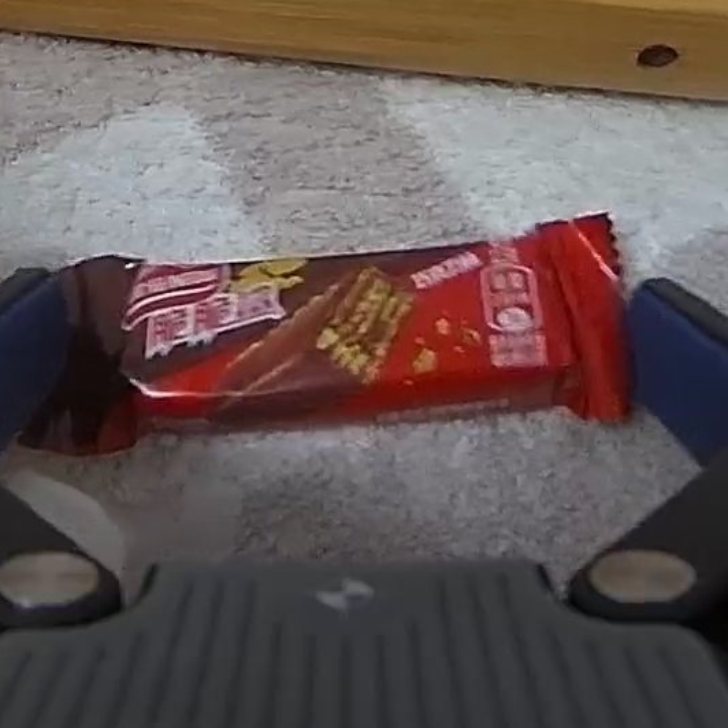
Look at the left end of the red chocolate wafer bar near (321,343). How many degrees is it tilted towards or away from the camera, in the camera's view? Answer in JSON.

{"direction": "away", "degrees": 3}

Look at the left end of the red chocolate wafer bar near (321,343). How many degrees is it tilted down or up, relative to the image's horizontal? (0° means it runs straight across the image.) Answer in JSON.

{"direction": "down", "degrees": 4}

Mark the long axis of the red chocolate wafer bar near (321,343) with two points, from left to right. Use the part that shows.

(18,354) and (624,314)

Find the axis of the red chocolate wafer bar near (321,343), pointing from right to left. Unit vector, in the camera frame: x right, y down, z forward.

x=-1.00, y=0.07, z=0.01

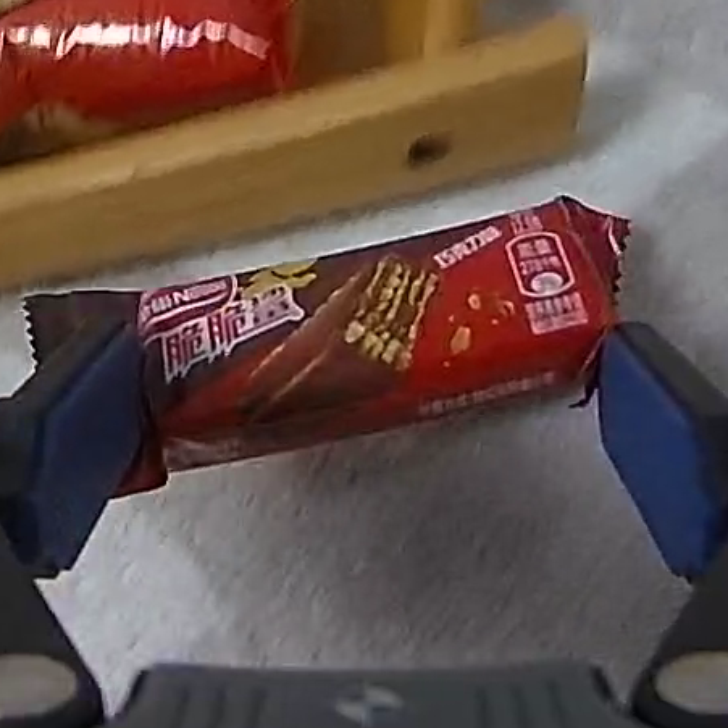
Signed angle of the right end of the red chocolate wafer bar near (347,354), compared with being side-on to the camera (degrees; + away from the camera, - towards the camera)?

1

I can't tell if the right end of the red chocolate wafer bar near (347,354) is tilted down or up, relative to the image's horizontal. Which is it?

Up.

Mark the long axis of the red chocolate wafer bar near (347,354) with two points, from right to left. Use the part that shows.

(643,279) and (48,415)

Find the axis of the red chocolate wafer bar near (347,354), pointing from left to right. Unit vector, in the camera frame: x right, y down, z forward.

x=0.97, y=-0.23, z=0.03

